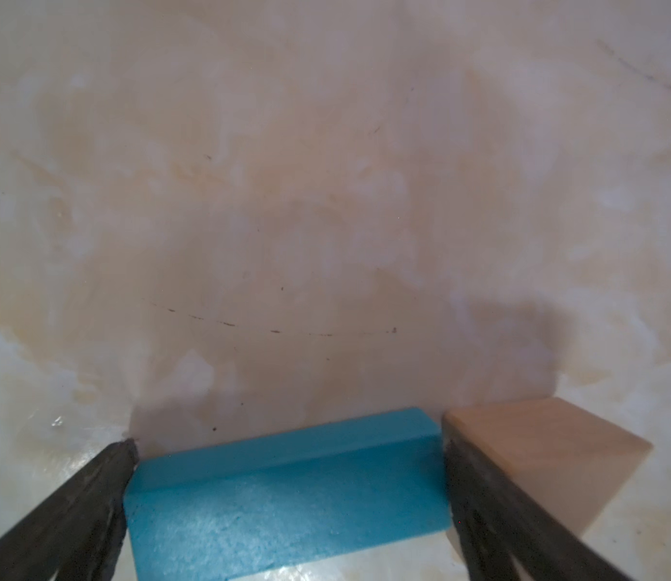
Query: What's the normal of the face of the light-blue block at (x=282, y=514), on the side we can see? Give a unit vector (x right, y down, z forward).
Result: [0.25, 0.06, -0.97]
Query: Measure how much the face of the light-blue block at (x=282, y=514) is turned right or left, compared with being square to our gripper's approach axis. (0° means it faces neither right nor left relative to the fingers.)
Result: Right by 6°
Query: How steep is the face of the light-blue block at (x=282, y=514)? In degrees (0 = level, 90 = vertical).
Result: 3°
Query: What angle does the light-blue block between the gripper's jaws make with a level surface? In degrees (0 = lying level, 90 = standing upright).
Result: 1°
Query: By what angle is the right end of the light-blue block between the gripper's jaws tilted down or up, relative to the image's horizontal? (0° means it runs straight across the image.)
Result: Up by 12°
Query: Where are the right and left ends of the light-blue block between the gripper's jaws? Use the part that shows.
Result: (x=452, y=464) and (x=121, y=536)
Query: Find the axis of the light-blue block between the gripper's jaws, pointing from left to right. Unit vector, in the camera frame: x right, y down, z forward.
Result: [0.96, -0.15, 0.24]
